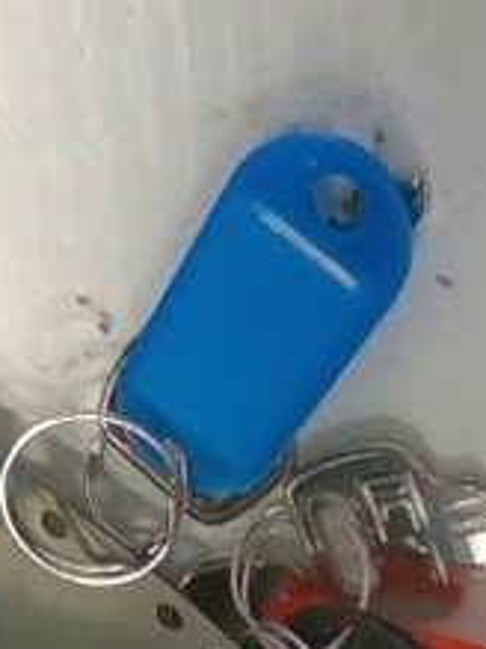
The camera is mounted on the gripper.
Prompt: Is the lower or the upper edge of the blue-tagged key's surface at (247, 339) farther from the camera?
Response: the lower edge

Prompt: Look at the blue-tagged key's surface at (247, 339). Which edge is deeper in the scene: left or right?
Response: the left edge

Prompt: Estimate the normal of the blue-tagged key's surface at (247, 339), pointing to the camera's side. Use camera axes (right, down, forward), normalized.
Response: (-0.45, 0.24, -0.86)

